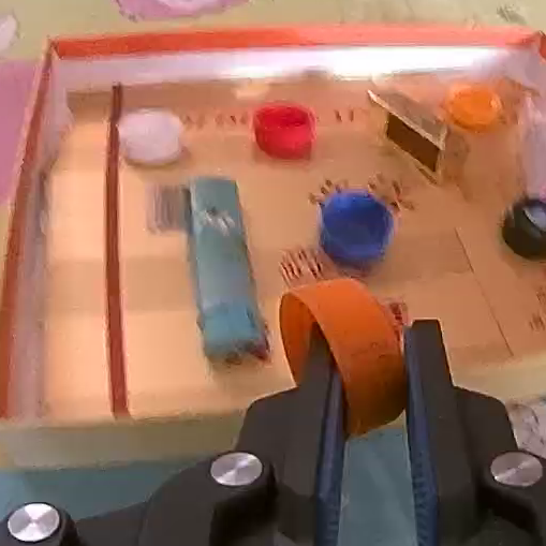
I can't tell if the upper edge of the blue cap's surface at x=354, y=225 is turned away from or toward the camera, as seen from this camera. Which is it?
away
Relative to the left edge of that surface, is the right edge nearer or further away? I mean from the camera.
further away
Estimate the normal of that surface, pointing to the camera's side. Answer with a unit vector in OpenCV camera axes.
[0.15, -0.39, -0.91]
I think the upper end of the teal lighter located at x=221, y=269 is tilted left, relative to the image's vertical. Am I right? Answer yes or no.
yes
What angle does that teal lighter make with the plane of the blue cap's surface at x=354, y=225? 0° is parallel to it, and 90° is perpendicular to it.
14 deg
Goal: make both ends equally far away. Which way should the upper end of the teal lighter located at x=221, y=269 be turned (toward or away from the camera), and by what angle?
turn it toward the camera by 37 deg
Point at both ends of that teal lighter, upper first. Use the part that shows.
x=206, y=176 and x=238, y=361
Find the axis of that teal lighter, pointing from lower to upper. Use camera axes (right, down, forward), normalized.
[-0.18, -0.80, 0.57]
